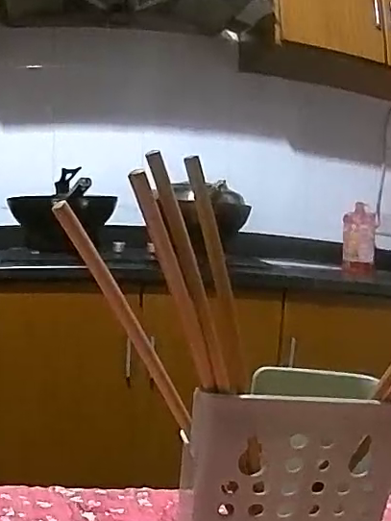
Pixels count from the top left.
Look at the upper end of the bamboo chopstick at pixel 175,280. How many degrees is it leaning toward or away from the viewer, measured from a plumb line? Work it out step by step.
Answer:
Ends: upper 135,171; lower 211,390
Axis, lower to upper (right, down, forward): (-0.28, -0.90, -0.34)
Up: (0.06, -1.00, -0.05)
Result: 18° toward
